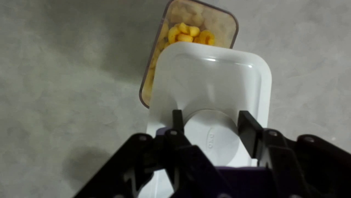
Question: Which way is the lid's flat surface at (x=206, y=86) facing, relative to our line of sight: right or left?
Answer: Right

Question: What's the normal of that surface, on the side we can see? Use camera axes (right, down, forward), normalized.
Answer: (0.13, 0.05, -0.99)

